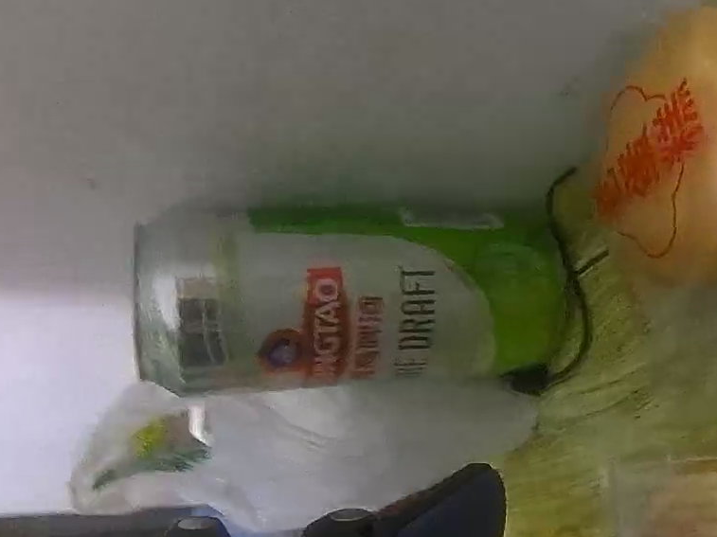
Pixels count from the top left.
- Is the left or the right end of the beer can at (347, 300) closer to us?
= left
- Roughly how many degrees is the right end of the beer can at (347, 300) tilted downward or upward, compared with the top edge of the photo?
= up by 2°
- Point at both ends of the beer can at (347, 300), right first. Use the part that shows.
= (565, 293) and (133, 307)
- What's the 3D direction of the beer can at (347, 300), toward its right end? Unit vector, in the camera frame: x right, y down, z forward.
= x=0.97, y=-0.01, z=0.24
